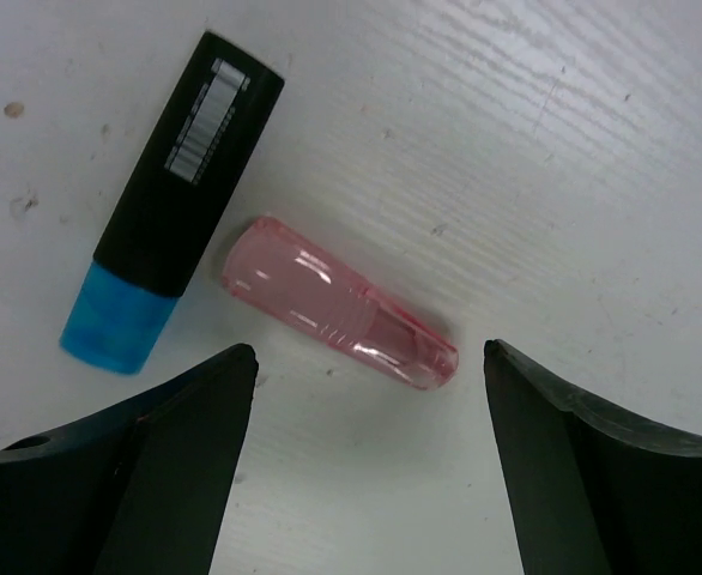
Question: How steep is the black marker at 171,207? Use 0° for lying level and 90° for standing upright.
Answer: 4°

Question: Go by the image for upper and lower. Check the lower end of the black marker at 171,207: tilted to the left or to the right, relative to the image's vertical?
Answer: Left

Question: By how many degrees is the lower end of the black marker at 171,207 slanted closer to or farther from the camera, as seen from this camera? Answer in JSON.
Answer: {"direction": "farther", "degrees": 16}

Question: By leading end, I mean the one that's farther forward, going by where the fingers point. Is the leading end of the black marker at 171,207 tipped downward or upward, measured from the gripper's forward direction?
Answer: Up

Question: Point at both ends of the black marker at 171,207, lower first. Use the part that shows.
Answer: 93,364 and 248,55

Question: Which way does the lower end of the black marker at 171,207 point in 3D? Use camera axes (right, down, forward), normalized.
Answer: (-0.51, 0.83, 0.22)

